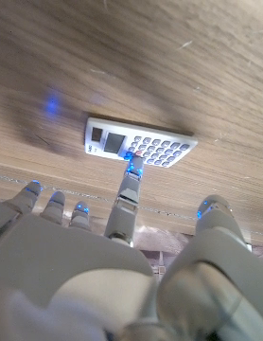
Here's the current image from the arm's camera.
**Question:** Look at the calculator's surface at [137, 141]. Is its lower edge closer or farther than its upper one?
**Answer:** Farther.

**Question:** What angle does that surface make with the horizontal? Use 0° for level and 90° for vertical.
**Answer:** 6°.

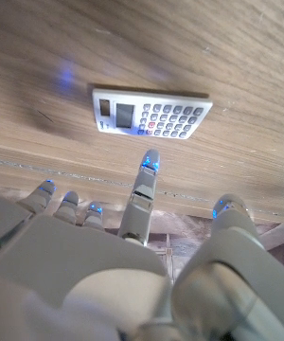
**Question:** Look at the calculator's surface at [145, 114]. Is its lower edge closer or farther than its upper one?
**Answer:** Farther.

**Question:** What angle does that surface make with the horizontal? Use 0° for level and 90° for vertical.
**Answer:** 4°.

